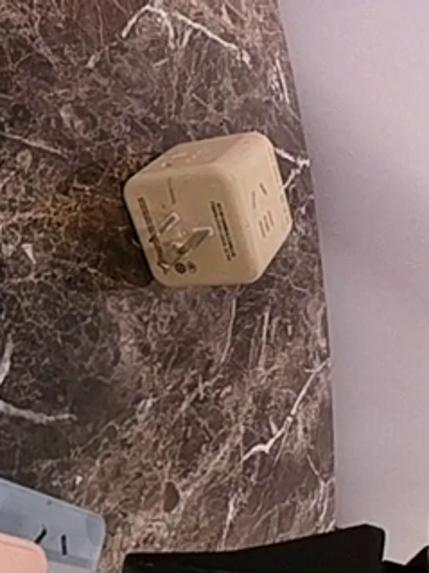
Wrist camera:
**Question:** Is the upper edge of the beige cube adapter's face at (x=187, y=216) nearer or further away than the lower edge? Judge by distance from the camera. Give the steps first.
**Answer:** Normal (right, down, forward): (-0.38, 0.46, -0.80)
Result: nearer

